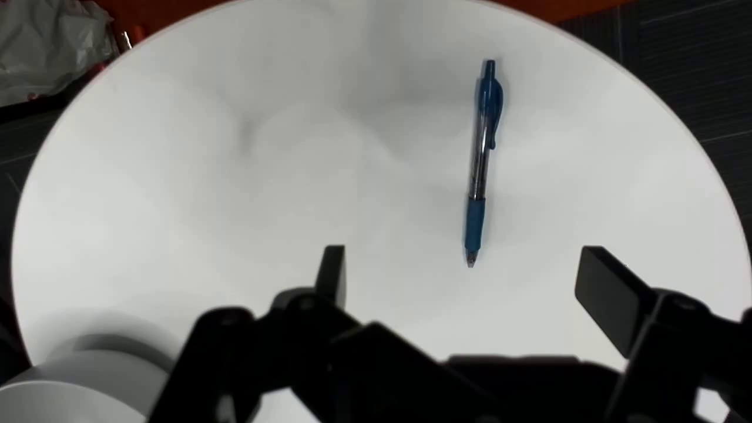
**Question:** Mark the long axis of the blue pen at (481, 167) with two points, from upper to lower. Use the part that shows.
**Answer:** (495, 60) and (467, 267)

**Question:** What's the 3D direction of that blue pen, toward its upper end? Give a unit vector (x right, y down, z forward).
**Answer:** [0.03, -0.92, -0.40]

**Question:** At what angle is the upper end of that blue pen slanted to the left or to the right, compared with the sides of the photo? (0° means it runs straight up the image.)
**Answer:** Right by 8°.

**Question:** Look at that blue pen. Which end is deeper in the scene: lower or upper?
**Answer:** Lower.

